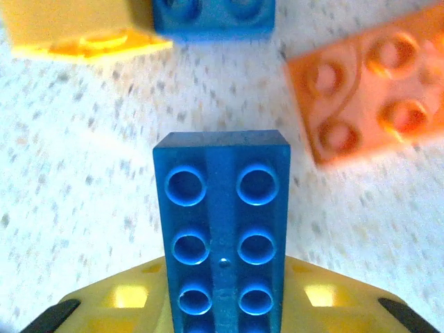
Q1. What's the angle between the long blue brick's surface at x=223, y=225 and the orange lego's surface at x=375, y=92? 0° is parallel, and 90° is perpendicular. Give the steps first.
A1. Normal (right, down, forward): x=-0.04, y=0.28, z=-0.96
Other normal: x=-0.17, y=0.25, z=-0.95
Result: 7°

